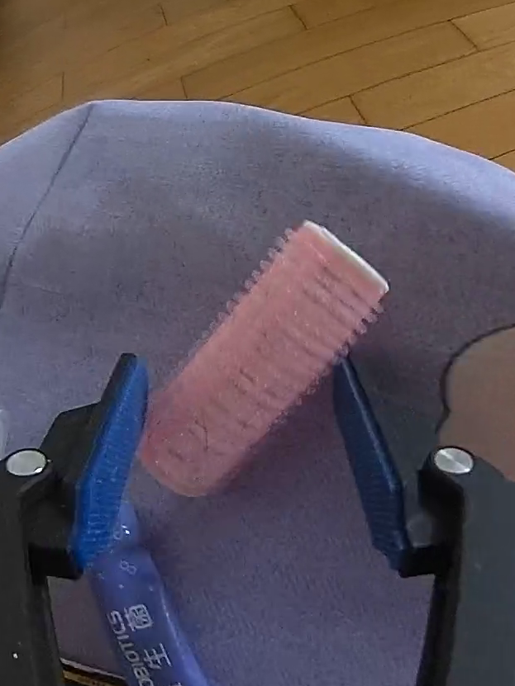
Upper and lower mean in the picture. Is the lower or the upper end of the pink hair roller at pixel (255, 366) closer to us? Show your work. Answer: Ends: upper (349, 246); lower (158, 481)
Axis, lower to upper (right, down, forward): [0.61, -0.77, -0.21]
Result: upper
